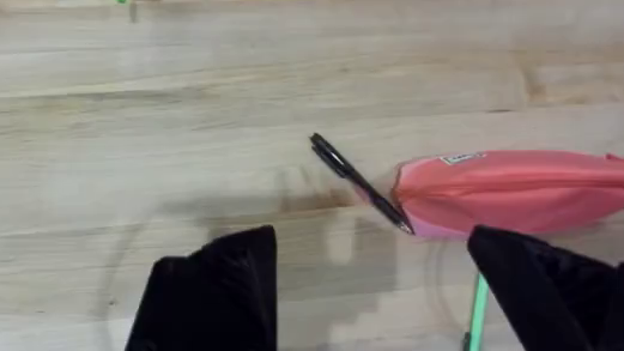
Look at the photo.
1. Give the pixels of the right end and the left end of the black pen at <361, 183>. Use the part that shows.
<412, 232> and <311, 136>
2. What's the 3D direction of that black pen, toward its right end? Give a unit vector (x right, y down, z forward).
x=0.73, y=0.68, z=0.04
